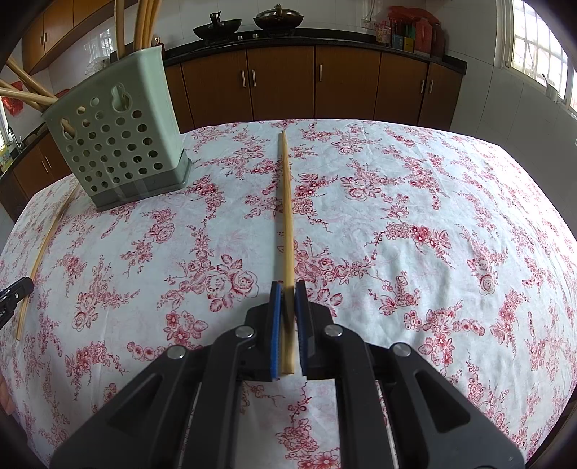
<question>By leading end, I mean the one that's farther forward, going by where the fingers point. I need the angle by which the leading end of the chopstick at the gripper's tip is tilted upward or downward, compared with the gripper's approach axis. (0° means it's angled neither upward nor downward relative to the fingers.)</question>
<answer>35 deg up.</answer>
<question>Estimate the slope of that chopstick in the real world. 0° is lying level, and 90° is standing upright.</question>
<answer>1 deg.</answer>
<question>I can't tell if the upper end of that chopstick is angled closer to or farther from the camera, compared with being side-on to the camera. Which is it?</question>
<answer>Farther.</answer>
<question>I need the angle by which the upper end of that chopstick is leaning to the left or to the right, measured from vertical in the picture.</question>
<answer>1 deg left.</answer>
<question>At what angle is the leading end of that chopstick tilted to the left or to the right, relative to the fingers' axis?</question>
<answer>1 deg left.</answer>
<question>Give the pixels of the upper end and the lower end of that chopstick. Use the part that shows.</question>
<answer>[285, 130] and [290, 374]</answer>
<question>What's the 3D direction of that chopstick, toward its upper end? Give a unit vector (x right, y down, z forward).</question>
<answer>x=-0.02, y=-0.76, z=0.65</answer>
